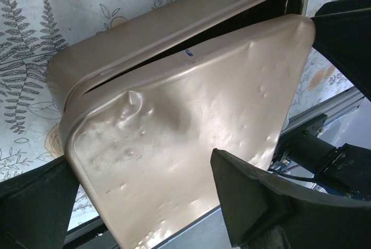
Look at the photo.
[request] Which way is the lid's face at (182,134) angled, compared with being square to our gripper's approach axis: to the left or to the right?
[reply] To the right
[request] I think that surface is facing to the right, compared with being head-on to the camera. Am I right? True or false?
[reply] True
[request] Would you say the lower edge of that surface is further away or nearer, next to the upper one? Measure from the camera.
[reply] Further away
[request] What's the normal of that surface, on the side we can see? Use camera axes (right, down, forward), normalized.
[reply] x=0.59, y=0.49, z=-0.64
